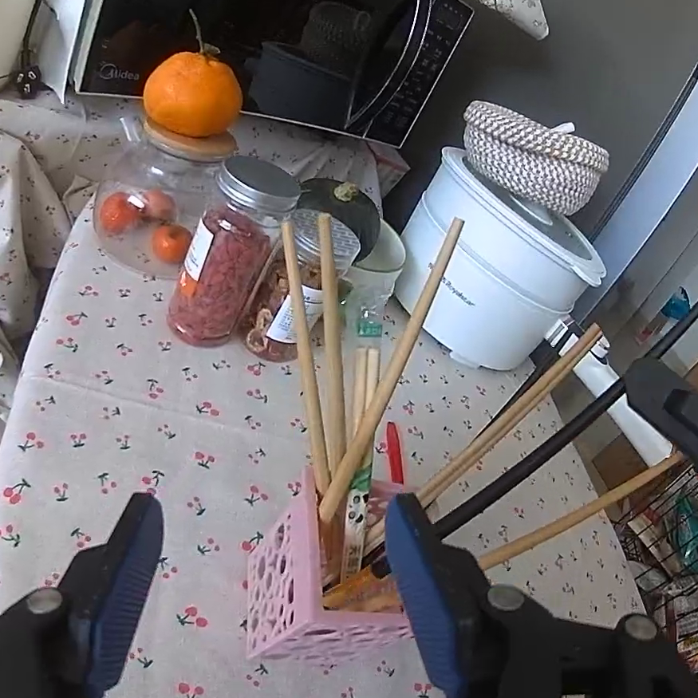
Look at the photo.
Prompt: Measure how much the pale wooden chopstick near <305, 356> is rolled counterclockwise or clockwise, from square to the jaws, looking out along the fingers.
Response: 10° CCW.

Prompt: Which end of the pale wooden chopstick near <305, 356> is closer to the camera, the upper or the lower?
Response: Upper.

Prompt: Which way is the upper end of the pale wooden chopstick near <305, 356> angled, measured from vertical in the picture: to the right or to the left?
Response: Left.

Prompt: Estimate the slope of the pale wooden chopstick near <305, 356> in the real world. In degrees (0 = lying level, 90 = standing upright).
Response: 52°.

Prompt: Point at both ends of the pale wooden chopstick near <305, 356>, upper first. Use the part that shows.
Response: <284, 219> and <324, 494>

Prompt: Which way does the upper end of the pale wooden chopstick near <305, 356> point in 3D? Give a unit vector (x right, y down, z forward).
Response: (-0.10, -0.93, -0.35)

